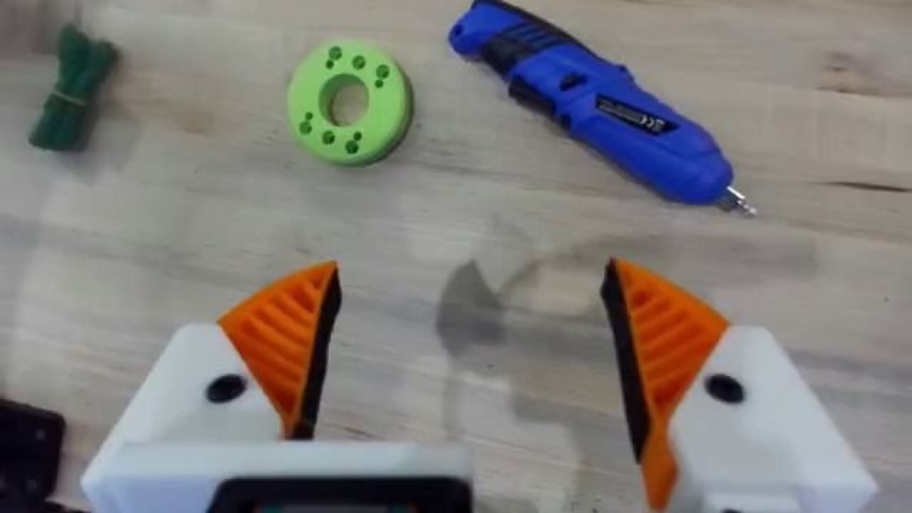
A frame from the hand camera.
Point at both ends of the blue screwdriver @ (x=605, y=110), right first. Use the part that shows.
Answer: (x=755, y=215) and (x=462, y=9)
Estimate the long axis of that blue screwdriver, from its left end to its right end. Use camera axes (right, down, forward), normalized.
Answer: x=0.75, y=0.63, z=-0.20
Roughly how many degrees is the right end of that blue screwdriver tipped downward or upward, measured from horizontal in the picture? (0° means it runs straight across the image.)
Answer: Downward by 35 degrees.
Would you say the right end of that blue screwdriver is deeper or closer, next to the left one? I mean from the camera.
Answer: Closer.
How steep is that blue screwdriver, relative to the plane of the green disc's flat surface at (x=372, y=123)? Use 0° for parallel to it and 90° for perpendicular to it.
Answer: 3 degrees.
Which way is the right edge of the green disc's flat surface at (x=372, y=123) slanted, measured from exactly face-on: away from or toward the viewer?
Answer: Toward the viewer.
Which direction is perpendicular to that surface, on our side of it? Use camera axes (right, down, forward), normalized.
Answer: x=-0.17, y=-0.01, z=-0.98
